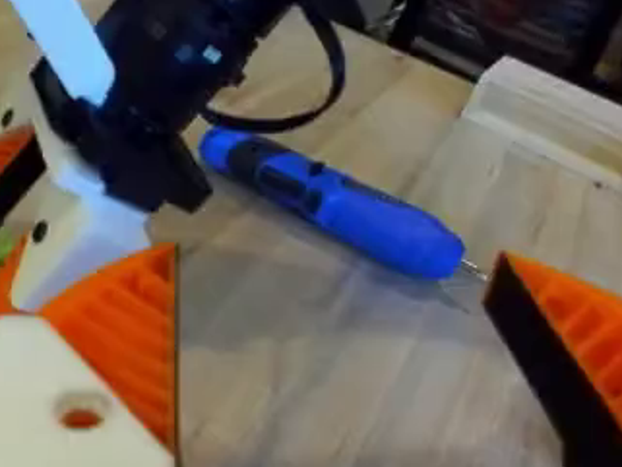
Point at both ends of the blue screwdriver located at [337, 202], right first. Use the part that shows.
[481, 274] and [203, 135]

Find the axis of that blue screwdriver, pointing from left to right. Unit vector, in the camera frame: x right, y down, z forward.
x=0.87, y=0.46, z=-0.19

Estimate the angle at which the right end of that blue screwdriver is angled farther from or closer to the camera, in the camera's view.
closer by 11 deg

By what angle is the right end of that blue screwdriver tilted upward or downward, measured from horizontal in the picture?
down by 26 deg

